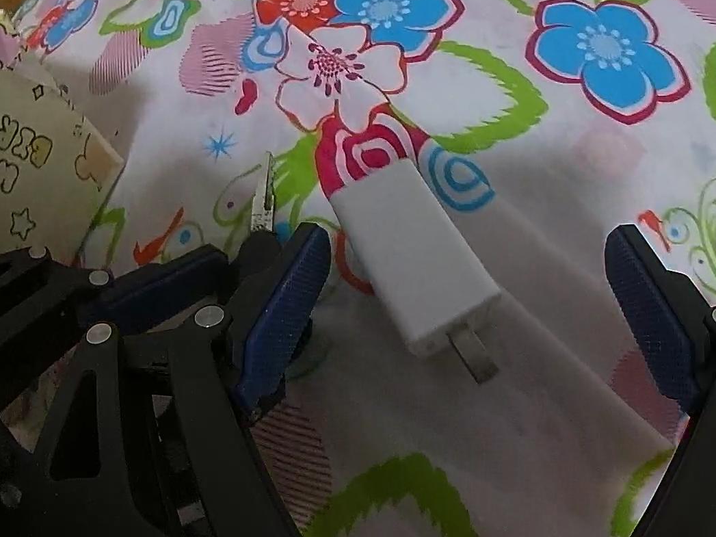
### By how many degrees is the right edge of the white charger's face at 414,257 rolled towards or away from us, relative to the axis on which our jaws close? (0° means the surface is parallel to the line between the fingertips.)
0°

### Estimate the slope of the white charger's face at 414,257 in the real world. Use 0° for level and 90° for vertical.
1°

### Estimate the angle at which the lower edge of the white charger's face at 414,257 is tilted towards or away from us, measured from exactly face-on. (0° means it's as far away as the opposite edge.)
Towards by 20°

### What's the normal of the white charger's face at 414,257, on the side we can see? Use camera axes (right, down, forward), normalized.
[-0.23, -0.31, -0.92]

